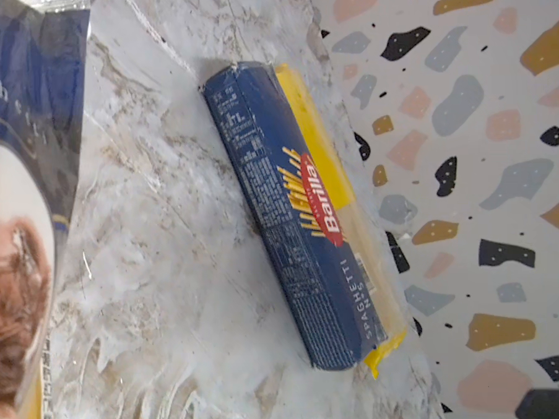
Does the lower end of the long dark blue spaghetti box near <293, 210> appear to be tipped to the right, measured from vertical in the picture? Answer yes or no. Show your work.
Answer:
Ends: lower <358, 367>; upper <233, 64>
Result: Yes.
